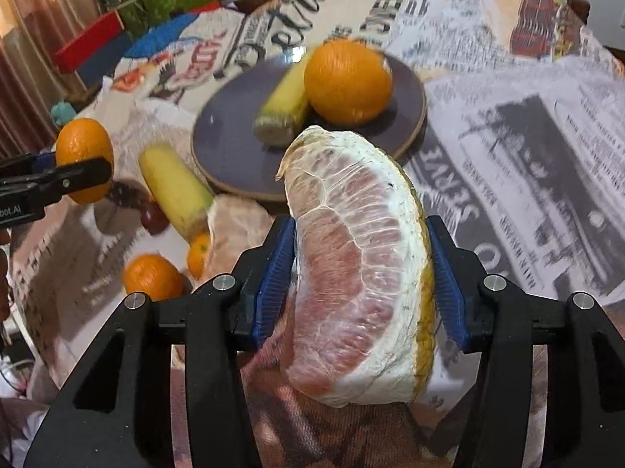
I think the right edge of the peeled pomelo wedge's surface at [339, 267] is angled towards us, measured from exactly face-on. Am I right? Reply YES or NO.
YES
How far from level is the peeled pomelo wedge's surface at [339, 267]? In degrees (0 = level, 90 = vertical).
13 degrees.
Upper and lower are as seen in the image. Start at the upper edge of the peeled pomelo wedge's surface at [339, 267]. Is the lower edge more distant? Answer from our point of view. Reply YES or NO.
NO
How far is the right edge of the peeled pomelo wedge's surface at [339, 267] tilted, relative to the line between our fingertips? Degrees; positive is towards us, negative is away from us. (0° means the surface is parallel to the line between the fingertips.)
18
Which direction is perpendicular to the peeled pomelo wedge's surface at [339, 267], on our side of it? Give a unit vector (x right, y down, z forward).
(-0.41, -0.38, -0.83)
